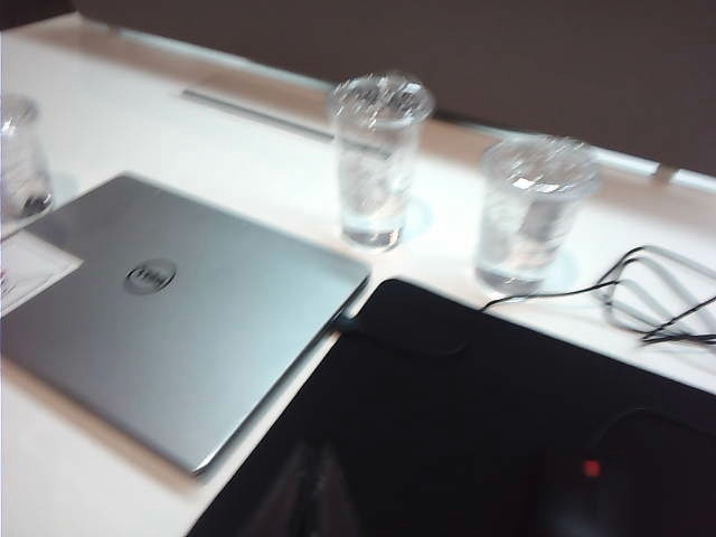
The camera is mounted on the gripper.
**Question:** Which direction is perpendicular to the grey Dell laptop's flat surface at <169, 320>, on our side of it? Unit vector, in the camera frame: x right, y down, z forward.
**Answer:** x=0.03, y=-0.74, z=-0.67

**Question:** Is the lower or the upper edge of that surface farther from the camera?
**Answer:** upper

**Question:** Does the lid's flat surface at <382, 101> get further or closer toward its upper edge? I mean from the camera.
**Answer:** further

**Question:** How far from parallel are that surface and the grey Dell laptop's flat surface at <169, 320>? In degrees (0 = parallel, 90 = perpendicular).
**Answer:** 6°

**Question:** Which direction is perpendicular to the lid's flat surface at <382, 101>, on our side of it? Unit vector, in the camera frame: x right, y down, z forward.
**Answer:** x=-0.02, y=-0.67, z=-0.74

